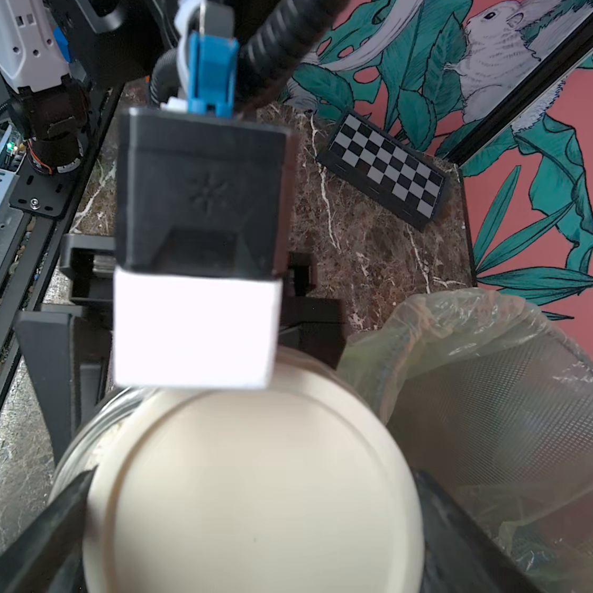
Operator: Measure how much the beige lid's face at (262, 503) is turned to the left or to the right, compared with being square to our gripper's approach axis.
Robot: 0 degrees
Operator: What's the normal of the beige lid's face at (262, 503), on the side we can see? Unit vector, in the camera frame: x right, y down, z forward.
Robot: x=0.13, y=0.02, z=-0.99
